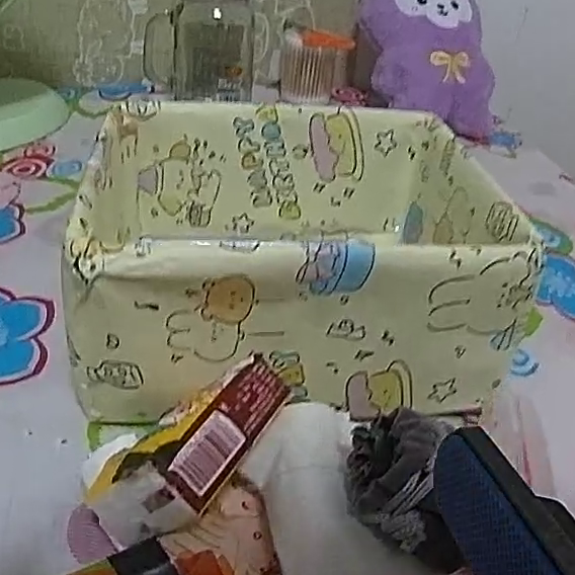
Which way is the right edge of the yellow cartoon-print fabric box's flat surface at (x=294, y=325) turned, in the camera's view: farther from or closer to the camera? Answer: farther from the camera
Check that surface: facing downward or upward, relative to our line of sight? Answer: downward
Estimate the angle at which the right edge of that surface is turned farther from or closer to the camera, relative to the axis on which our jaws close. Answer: farther from the camera by 1°
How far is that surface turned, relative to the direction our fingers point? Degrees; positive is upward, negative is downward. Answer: -18
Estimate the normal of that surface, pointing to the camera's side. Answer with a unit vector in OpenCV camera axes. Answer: [0.15, 0.61, -0.78]
